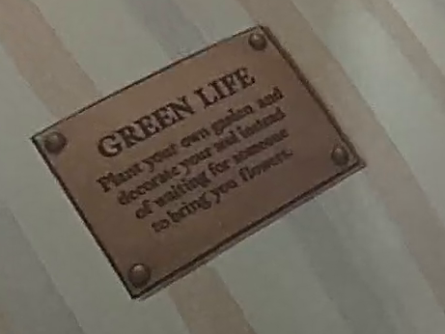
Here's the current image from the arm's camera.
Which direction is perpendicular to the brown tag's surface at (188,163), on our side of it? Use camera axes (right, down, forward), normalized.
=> (0.23, -0.31, -0.92)
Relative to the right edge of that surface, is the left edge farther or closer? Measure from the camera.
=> closer
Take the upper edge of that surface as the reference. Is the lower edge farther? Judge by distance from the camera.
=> no
